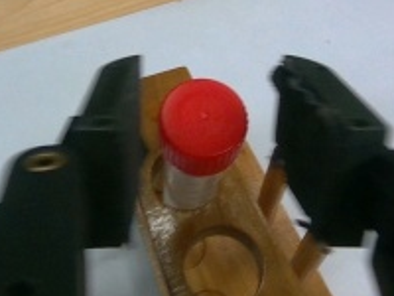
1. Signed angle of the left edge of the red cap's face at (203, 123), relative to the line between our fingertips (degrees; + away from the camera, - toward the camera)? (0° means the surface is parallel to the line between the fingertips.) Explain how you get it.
Normal (right, down, forward): [0.10, -0.26, -0.96]
Line between the fingertips: [1.00, 0.00, 0.06]
Result: -3
